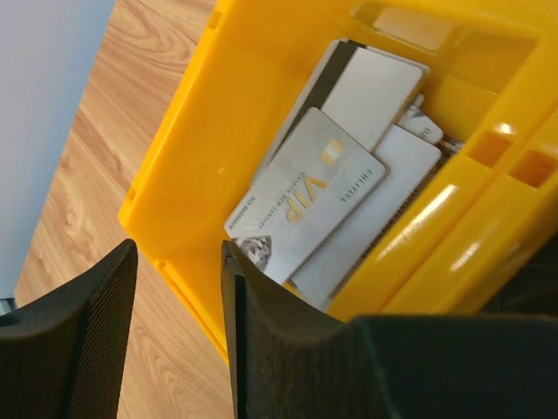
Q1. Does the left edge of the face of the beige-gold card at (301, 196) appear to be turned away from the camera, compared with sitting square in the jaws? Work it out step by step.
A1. Normal (right, down, forward): x=-0.60, y=-0.08, z=-0.80
Line between the fingertips: x=0.98, y=0.00, z=0.21
Result: yep

